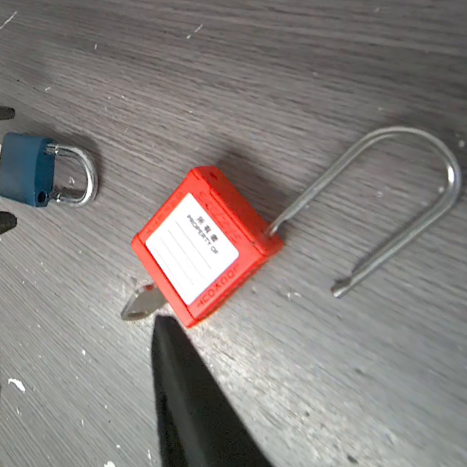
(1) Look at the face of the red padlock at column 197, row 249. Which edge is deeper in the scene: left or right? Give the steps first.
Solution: Normal (right, down, forward): (-0.39, 0.16, -0.91)
Result: Left
